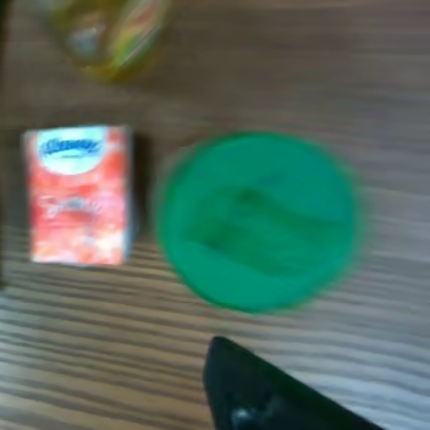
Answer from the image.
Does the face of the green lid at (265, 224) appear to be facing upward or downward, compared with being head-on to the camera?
Down.
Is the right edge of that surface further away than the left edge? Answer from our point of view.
Yes.
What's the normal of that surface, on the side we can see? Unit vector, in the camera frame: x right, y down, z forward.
(0.17, 0.12, -0.98)
